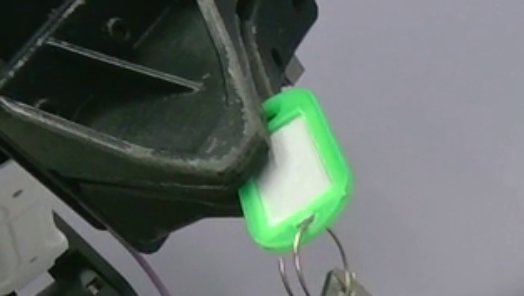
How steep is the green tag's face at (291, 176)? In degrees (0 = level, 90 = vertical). 21°
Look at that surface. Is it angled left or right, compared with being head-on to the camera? left
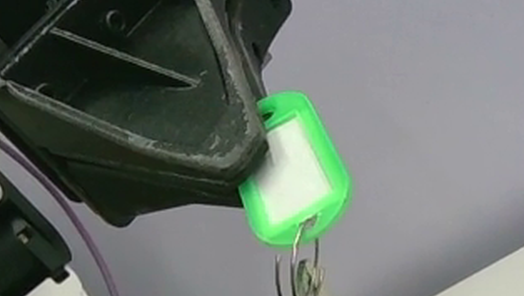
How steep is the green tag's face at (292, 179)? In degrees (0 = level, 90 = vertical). 18°
